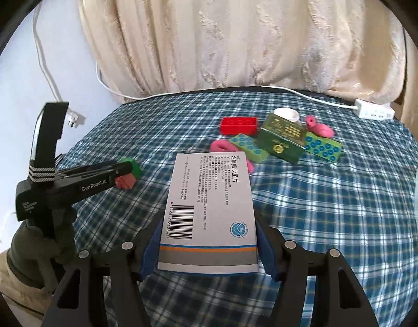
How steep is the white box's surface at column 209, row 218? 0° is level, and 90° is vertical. 9 degrees
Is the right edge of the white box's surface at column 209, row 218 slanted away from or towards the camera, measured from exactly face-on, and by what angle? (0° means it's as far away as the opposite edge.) 5 degrees towards
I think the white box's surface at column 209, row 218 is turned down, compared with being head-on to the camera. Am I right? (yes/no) no
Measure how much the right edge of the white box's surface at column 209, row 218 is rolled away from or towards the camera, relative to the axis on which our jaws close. 5 degrees towards
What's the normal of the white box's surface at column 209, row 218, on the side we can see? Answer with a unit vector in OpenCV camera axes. (-0.08, -0.64, -0.76)
